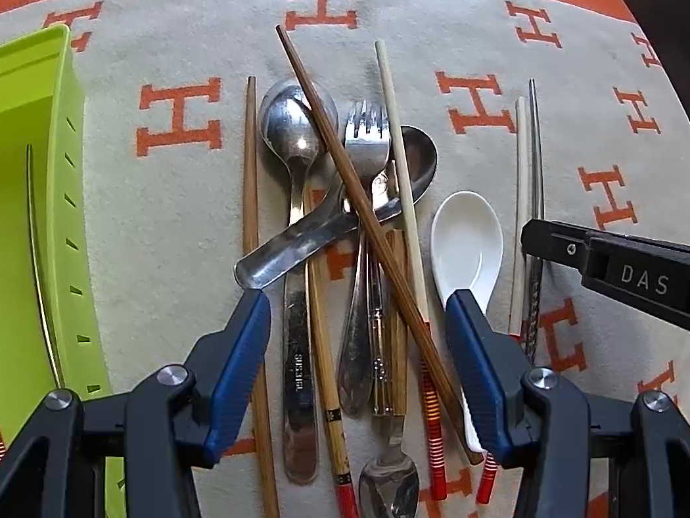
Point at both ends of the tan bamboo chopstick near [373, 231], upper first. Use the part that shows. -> [278, 25] and [467, 436]
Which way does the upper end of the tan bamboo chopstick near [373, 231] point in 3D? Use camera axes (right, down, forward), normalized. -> x=-0.41, y=-0.91, z=0.06
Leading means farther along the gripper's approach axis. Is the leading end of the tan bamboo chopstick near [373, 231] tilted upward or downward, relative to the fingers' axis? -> upward
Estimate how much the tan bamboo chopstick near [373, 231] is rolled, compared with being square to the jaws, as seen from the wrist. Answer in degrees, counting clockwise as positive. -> -27
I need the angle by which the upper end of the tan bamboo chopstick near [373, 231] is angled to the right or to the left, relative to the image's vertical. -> 25° to the left
